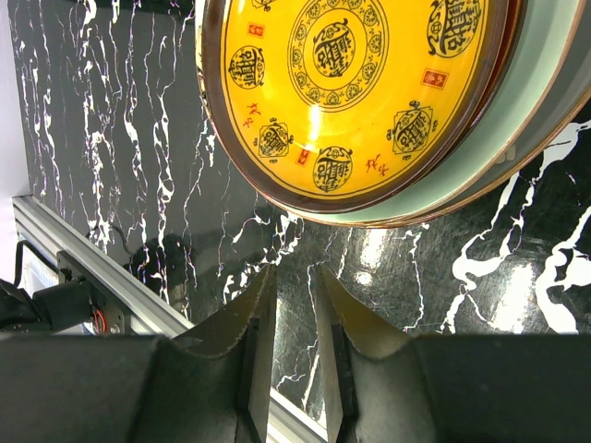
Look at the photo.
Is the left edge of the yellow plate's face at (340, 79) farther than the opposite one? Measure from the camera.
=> Yes
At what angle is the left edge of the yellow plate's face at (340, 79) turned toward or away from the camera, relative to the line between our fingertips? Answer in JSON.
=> {"direction": "away", "degrees": 39}
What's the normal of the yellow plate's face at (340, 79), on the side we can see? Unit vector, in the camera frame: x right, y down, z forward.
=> x=-0.63, y=0.18, z=-0.75
